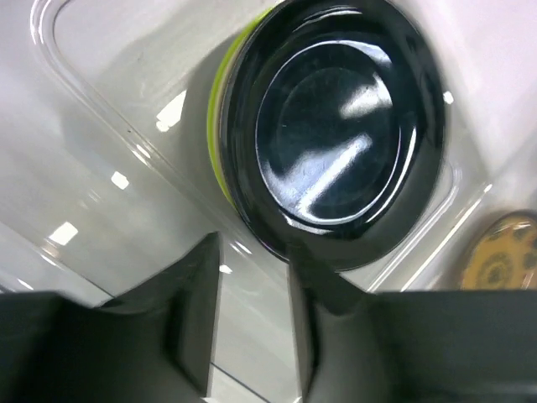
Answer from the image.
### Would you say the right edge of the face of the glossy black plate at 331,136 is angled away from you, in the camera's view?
yes

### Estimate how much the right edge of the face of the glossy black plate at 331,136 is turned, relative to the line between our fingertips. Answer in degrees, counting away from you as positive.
23

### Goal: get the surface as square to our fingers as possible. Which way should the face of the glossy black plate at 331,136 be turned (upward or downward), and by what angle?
turn it downward by 33°

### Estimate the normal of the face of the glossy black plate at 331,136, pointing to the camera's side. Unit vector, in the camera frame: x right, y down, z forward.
x=0.39, y=0.26, z=-0.89

